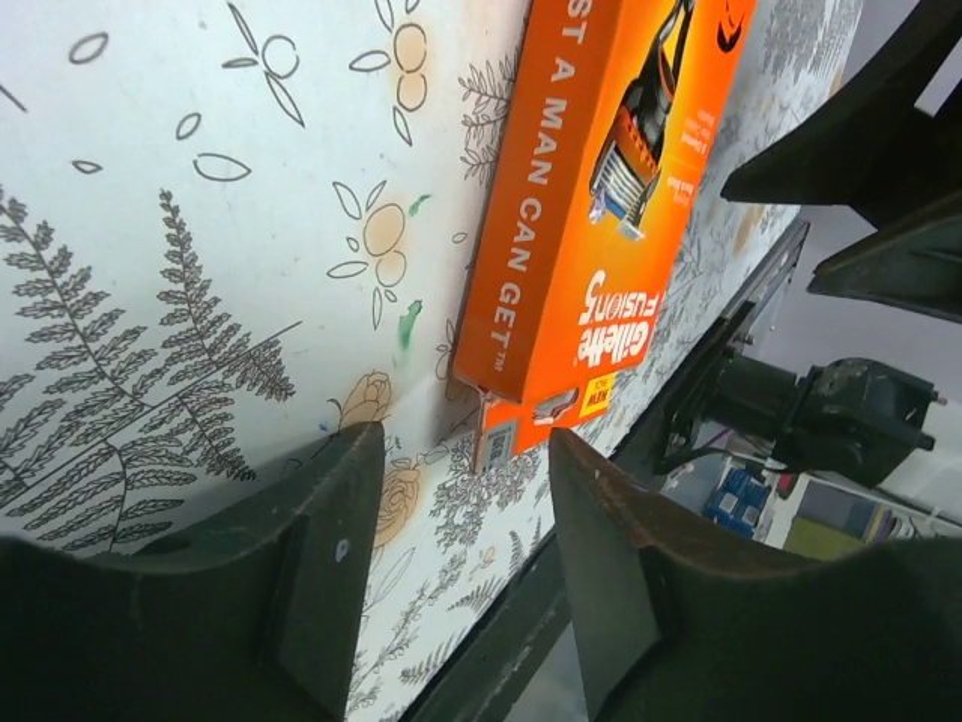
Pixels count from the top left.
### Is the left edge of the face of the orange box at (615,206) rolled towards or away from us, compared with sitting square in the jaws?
towards

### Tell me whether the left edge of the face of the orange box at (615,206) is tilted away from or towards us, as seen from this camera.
towards

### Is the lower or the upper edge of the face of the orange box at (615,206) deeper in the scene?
lower

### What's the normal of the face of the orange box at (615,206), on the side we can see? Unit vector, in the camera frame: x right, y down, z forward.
(0.80, 0.34, -0.50)

